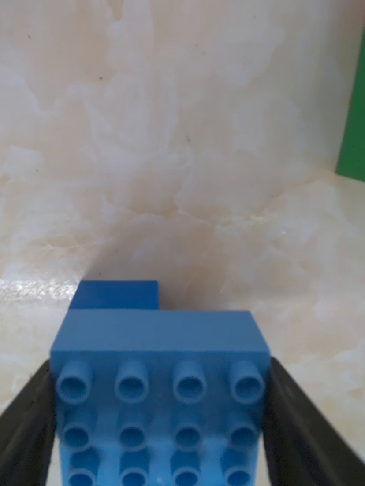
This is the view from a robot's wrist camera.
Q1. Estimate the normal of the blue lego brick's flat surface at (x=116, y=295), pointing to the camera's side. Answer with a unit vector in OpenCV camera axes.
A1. x=0.07, y=-0.87, z=-0.48

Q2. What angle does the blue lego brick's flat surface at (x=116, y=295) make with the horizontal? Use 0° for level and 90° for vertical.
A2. 82°

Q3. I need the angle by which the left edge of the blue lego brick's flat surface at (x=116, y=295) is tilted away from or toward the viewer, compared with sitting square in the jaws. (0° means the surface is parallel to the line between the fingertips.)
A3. 2° toward

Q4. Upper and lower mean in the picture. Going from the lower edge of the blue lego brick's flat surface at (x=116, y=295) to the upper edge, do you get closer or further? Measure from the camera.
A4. further

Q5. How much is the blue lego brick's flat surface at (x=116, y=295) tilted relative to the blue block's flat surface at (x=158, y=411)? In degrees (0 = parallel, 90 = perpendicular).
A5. 78°

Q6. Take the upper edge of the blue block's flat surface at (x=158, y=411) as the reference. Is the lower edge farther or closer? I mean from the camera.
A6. farther

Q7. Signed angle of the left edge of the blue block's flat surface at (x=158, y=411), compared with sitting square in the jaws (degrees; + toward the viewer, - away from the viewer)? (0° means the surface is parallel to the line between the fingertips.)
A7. 2

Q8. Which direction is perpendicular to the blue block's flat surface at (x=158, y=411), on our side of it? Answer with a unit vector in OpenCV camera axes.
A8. x=0.10, y=0.30, z=-0.95

